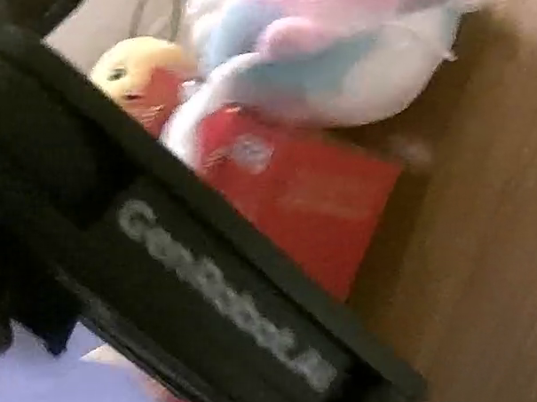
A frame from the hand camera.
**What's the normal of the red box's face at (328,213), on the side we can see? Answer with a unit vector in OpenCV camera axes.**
x=0.52, y=0.34, z=-0.79

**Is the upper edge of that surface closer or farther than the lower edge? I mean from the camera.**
Closer

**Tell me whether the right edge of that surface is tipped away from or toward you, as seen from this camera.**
Away from me

